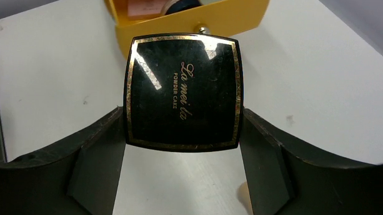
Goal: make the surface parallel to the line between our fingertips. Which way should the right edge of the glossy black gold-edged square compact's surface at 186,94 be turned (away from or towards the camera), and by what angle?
Turn it towards the camera by 3°
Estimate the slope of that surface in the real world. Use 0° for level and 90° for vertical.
26°
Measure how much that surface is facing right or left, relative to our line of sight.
Right by 3°
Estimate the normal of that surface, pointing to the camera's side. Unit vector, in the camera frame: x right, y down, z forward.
[0.08, 0.03, -1.00]
